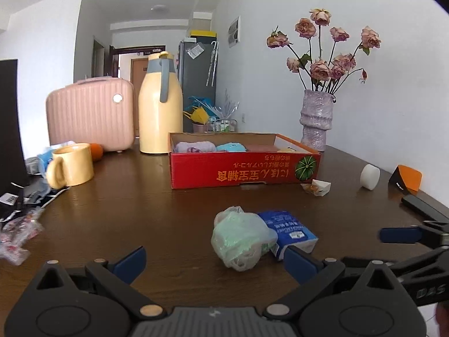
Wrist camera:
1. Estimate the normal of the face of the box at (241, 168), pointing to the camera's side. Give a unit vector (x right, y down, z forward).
[0.25, 0.38, -0.89]
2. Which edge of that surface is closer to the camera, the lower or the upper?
Upper.
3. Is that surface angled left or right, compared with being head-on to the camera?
Right.
